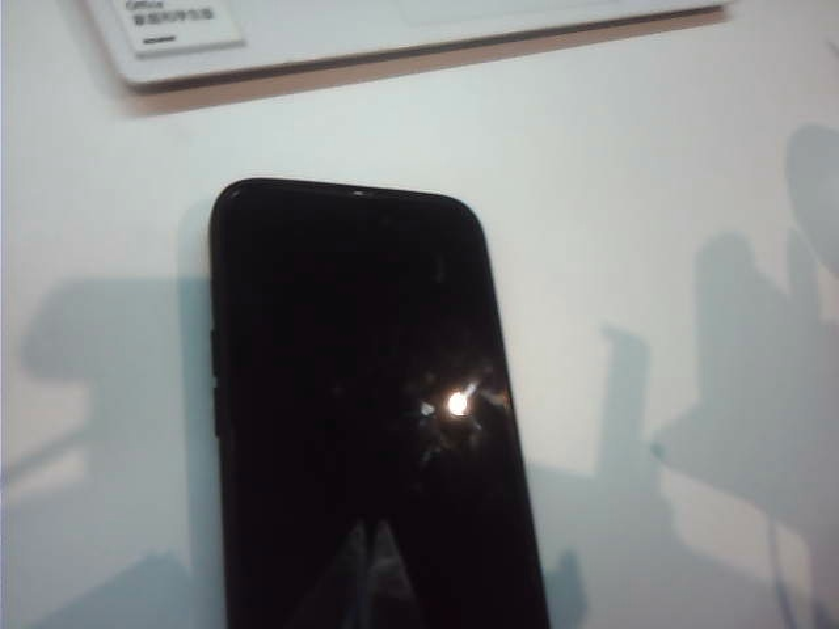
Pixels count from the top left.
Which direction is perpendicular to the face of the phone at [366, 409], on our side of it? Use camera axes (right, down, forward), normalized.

[0.43, -0.26, -0.86]

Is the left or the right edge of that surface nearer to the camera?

left

